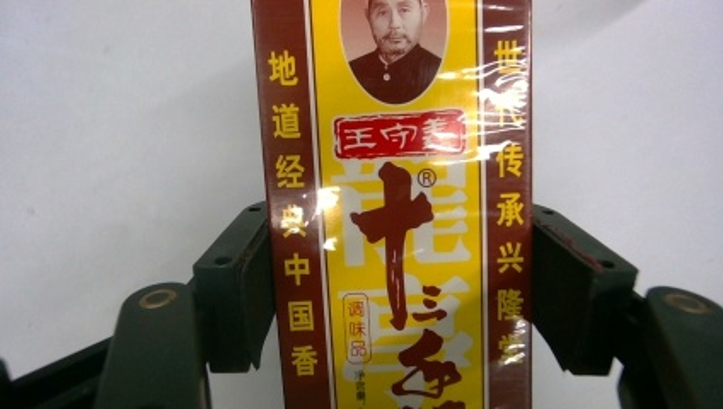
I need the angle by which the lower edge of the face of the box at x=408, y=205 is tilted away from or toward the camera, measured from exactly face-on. 7 deg away from the camera
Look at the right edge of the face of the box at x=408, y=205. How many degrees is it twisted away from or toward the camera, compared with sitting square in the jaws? 1 deg away from the camera
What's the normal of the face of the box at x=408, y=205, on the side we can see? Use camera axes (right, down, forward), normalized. (0.01, 0.11, -0.99)
